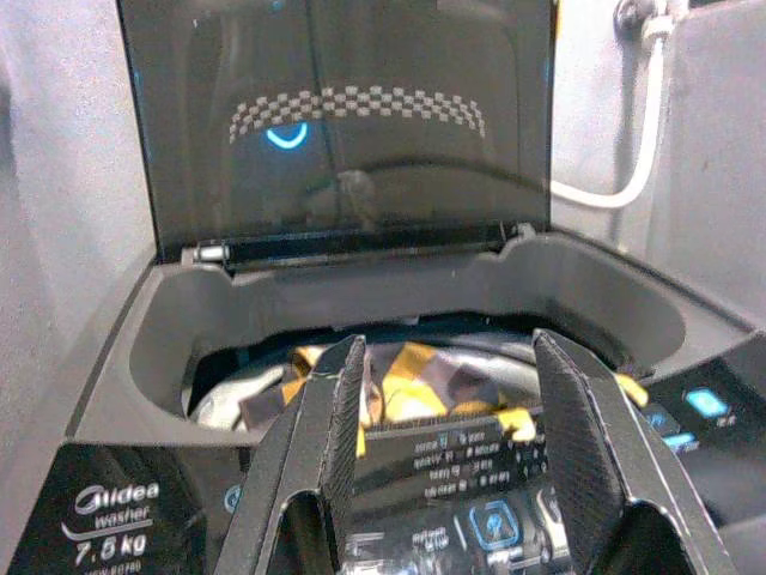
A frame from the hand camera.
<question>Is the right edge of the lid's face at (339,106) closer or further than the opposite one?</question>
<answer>further</answer>
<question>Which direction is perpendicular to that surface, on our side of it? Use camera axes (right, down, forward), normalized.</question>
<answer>[0.27, 0.37, -0.89]</answer>
